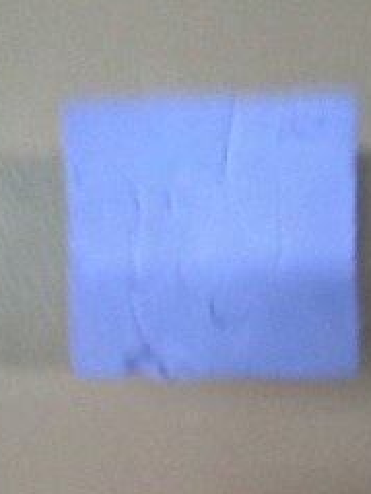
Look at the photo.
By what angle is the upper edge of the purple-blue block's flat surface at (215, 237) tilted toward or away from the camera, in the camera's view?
away from the camera by 3 degrees
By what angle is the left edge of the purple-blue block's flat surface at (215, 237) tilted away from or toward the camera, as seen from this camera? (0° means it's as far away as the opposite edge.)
away from the camera by 3 degrees
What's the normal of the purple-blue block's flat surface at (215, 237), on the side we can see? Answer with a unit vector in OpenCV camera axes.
x=-0.09, y=-0.04, z=-1.00
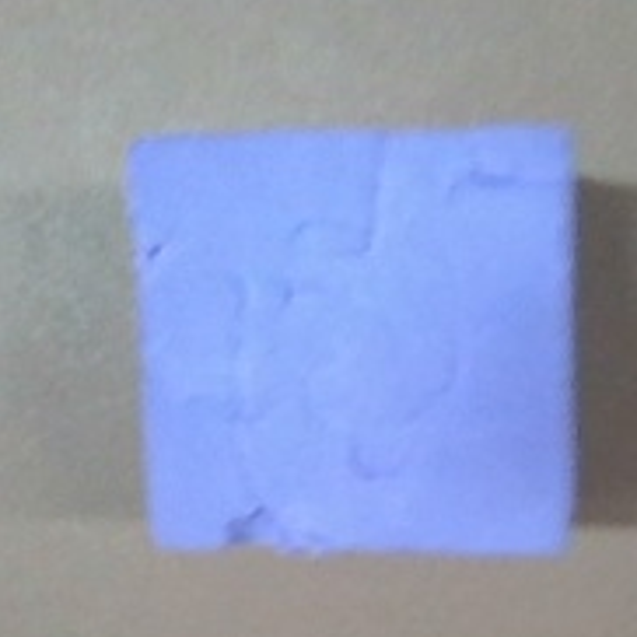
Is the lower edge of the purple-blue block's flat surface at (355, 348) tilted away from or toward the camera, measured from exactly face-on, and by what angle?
away from the camera by 2 degrees
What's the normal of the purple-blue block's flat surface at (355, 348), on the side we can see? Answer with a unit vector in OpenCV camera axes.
x=-0.19, y=0.01, z=-0.98
